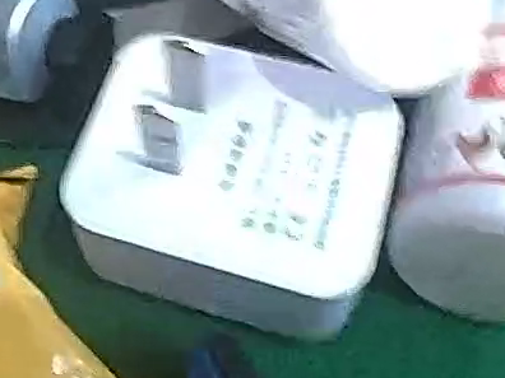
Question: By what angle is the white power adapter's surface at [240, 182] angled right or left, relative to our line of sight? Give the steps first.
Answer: Normal (right, down, forward): x=0.01, y=-0.45, z=-0.89
Result: 0°

